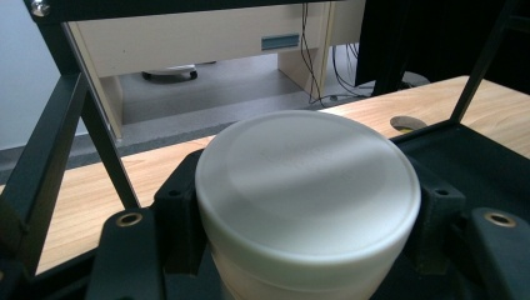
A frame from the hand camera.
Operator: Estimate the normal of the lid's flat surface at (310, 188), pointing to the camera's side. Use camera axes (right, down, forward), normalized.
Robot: x=0.01, y=-0.74, z=-0.67
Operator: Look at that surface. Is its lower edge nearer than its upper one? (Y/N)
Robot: Y
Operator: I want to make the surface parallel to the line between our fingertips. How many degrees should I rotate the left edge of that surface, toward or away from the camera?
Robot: 0 deg
